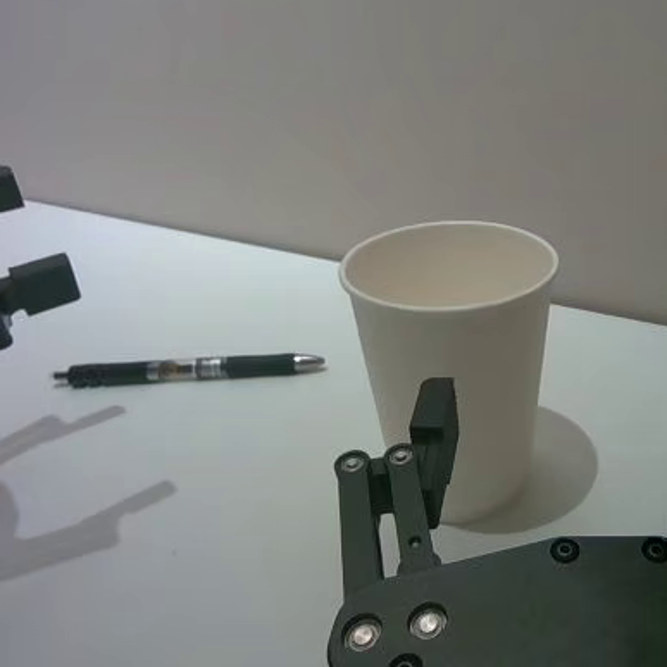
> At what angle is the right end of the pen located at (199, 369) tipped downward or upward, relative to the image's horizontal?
3° up
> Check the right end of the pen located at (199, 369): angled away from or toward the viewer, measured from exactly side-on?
Toward
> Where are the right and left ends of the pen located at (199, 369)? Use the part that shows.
(323, 362) and (54, 377)
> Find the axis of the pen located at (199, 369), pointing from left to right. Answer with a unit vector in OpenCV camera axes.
(0.98, -0.04, -0.20)
